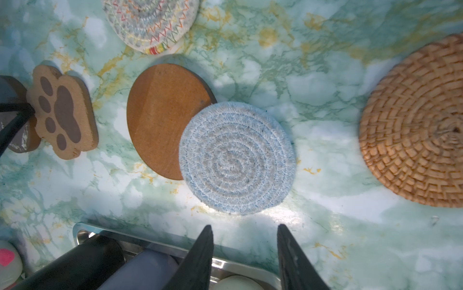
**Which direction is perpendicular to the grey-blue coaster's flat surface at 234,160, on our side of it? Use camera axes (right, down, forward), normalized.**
(-0.21, 0.30, -0.93)

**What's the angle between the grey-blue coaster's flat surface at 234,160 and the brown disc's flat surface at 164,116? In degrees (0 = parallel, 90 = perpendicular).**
8°

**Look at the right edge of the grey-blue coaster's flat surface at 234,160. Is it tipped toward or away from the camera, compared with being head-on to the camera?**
toward

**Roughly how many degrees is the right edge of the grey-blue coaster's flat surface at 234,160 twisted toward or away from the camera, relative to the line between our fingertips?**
9° toward

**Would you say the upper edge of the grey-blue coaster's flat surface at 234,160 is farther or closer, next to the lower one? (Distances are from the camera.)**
closer

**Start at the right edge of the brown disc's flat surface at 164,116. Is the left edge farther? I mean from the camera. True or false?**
true

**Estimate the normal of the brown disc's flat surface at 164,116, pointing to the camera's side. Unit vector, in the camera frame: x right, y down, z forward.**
(-0.34, 0.23, -0.91)

